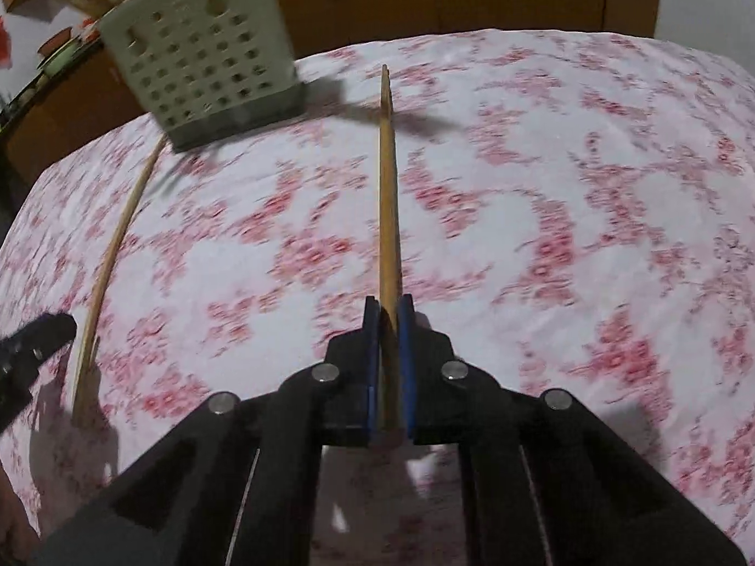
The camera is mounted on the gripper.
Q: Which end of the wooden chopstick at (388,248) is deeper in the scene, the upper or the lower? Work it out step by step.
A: Ends: upper (386,65); lower (391,429)
Axis, lower to upper (right, down, forward): (0.01, -0.86, 0.51)
Result: The upper end.
